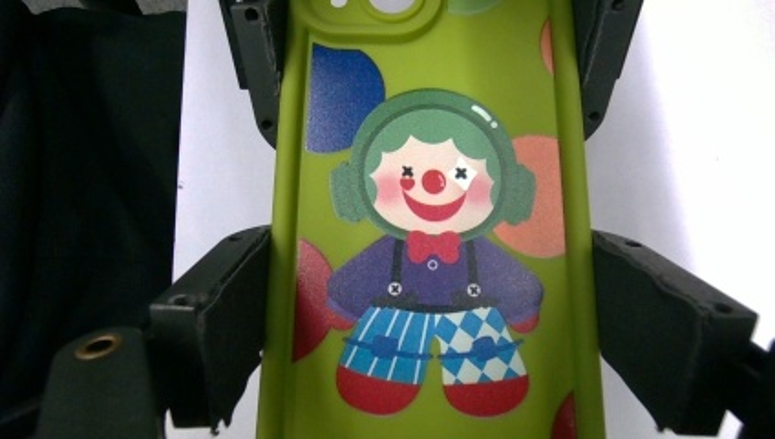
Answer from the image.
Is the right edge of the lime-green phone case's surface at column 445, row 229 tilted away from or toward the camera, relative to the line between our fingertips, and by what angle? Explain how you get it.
Normal (right, down, forward): x=0.00, y=-0.20, z=-0.98
Line between the fingertips: x=1.00, y=0.01, z=0.01
Result: 0 deg
